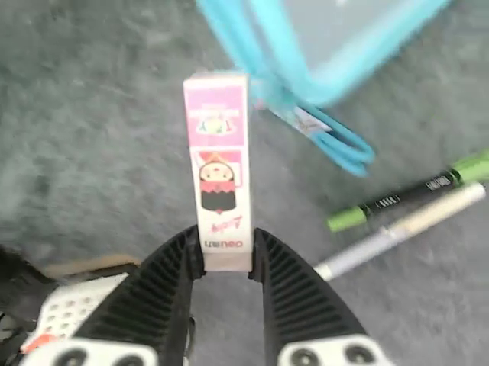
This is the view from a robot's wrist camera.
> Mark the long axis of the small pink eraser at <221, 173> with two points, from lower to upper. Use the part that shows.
<227, 273> and <215, 72>
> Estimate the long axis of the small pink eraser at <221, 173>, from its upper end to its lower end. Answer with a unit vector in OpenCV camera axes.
[0.03, 0.92, 0.39]
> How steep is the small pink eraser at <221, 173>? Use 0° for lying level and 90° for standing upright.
8°.
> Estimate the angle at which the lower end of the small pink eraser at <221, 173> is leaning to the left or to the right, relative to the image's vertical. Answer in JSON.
{"direction": "right", "degrees": 4}
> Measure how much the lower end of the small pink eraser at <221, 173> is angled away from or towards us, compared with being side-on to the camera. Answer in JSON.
{"direction": "away", "degrees": 23}
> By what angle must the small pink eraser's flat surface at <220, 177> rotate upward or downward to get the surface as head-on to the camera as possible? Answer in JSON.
{"turn": "up", "degrees": 22}
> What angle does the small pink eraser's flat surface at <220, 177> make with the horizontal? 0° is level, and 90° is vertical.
10°.
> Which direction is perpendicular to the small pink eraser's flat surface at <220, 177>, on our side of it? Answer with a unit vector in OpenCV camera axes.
[0.00, 0.39, -0.92]
